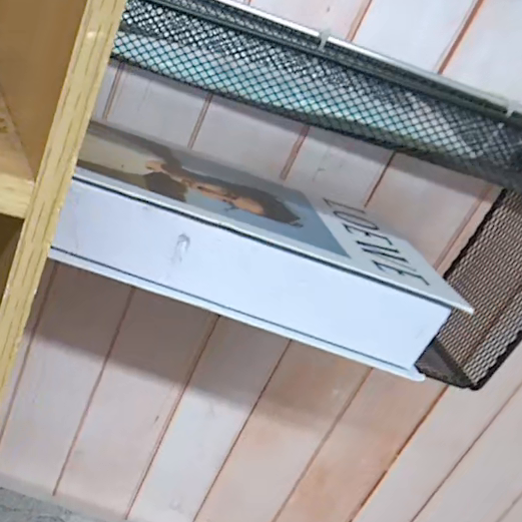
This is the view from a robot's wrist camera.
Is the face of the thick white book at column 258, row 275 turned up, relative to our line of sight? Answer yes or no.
no
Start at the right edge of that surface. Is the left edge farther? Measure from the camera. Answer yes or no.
no
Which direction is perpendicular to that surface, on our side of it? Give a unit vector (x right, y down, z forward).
x=0.22, y=0.42, z=-0.88
